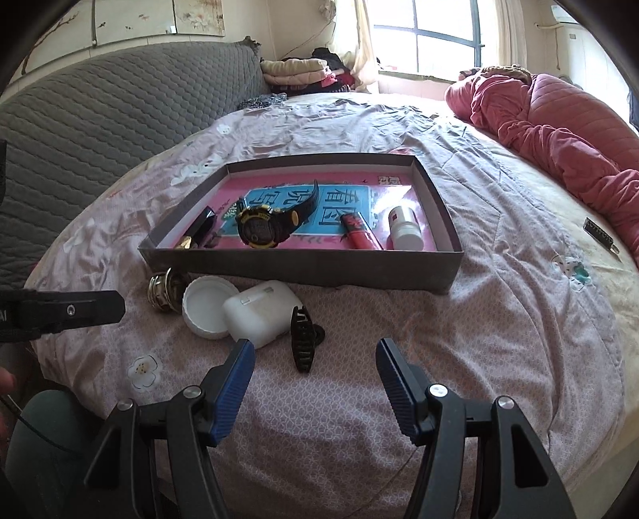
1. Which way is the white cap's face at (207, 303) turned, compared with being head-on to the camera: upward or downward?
Upward.
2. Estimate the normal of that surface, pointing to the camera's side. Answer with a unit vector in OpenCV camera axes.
[0.46, -0.59, -0.66]
